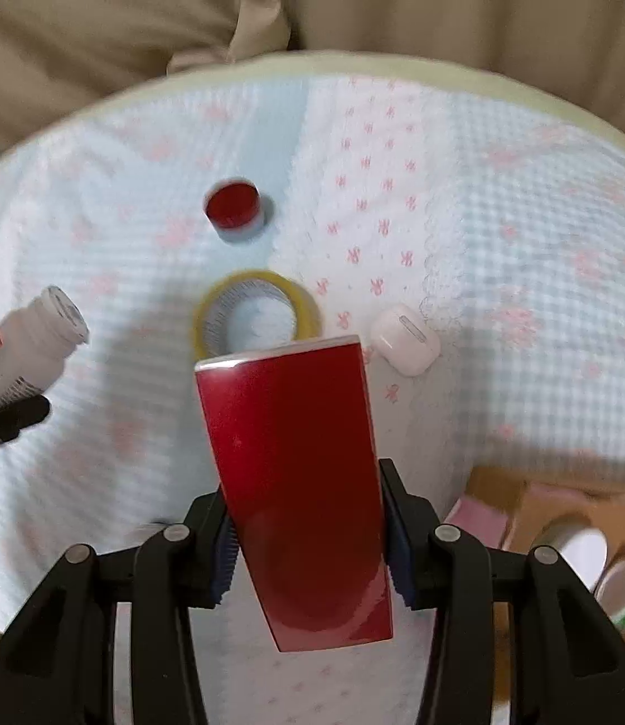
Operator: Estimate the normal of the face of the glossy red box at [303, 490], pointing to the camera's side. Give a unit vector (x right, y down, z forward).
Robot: [-0.02, 0.10, -1.00]
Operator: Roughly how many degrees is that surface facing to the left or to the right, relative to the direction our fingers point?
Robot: 2° to the left
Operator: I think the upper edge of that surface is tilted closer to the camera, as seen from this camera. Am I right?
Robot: yes
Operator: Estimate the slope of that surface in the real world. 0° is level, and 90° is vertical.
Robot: 18°
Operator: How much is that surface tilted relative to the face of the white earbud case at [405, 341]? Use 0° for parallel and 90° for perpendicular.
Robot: 18°
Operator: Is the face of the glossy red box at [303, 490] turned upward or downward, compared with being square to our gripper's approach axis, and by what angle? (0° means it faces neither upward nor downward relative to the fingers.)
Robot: 6° upward
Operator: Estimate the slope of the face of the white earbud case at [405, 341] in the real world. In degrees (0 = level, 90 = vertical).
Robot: 2°
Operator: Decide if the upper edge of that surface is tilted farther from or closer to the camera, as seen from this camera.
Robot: farther from the camera
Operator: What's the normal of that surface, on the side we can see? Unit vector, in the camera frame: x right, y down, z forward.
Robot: [-0.15, -0.19, -0.97]
